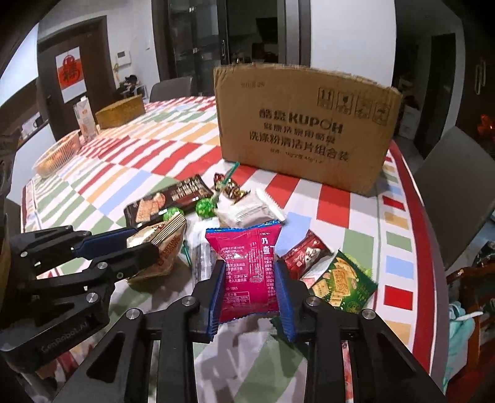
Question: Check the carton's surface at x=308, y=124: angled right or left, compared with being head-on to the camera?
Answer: left

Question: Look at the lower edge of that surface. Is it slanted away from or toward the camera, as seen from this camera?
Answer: away

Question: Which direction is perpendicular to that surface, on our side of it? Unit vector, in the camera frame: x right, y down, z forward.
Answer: x=-0.43, y=0.65, z=-0.63

